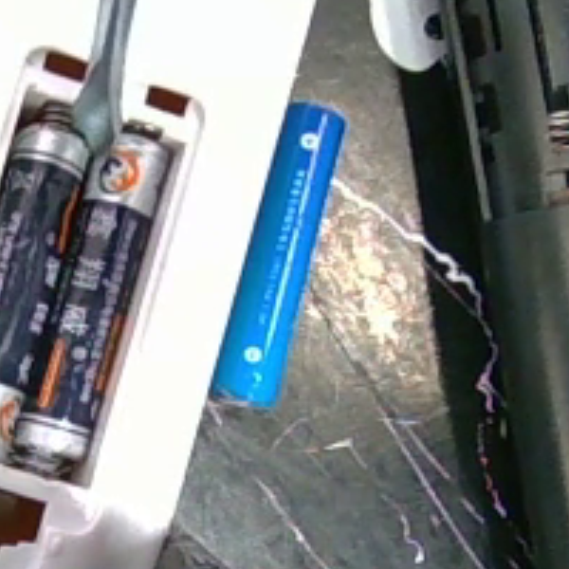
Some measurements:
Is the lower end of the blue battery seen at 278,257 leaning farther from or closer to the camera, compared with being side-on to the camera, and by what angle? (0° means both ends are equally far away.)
closer by 12 deg

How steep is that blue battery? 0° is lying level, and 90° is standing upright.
0 deg

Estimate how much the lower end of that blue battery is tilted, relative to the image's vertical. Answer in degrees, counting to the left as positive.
15

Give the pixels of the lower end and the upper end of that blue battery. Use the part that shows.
239,403 and 319,104

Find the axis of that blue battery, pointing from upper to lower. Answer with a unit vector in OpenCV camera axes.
[-0.23, 0.95, -0.19]

